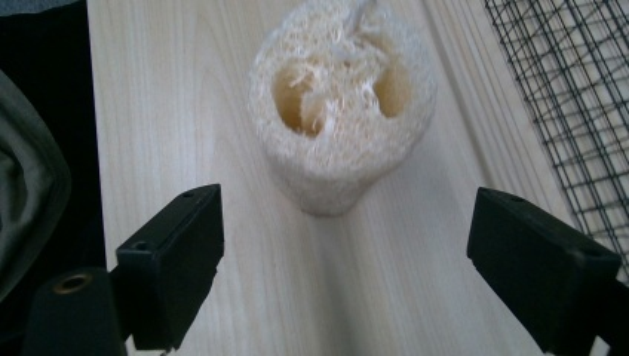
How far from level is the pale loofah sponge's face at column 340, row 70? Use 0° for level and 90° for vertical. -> 12°
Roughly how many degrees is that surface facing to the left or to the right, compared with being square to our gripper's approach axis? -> 4° left
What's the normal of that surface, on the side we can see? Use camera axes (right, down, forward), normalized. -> (-0.05, -0.04, -1.00)
